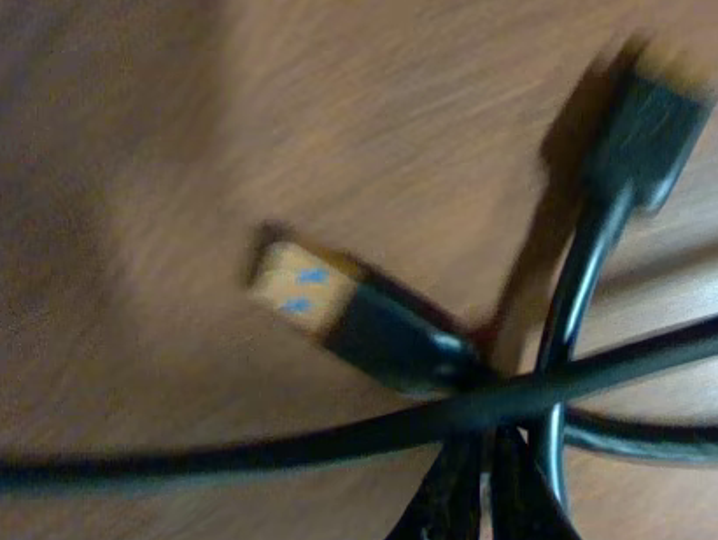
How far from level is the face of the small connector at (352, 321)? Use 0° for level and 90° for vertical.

4 deg

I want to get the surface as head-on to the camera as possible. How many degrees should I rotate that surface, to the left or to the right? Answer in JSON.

{"turn": "right", "degrees": 17}

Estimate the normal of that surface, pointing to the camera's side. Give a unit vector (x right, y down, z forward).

[-0.28, 0.05, -0.96]

